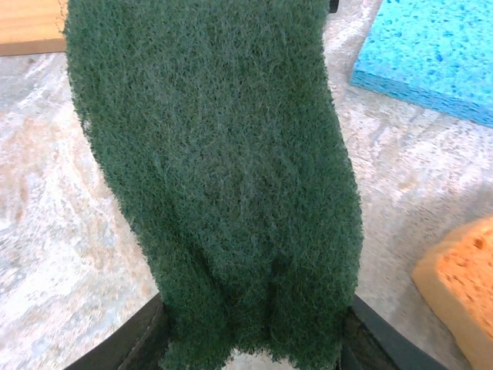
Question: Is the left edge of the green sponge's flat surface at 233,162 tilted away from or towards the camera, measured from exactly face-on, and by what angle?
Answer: 7 degrees away from the camera

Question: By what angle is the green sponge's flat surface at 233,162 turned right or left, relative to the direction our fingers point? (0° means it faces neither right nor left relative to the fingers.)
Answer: 3 degrees left

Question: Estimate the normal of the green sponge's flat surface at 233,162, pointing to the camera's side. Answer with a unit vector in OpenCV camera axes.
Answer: x=-0.07, y=0.12, z=-0.99

